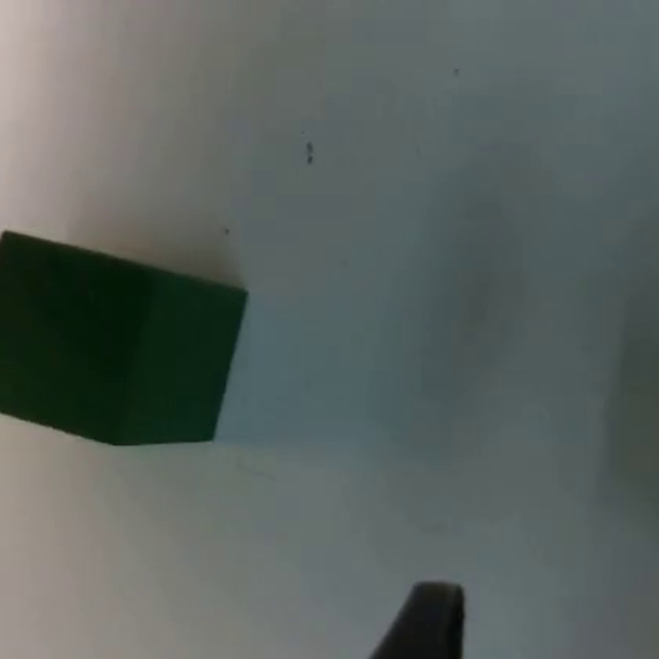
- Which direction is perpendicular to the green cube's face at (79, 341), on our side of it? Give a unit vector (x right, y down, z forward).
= (-0.34, -0.07, -0.94)
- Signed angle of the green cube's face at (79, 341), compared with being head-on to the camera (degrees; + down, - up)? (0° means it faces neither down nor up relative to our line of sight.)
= -4
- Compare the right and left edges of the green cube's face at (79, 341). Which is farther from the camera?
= The left edge.
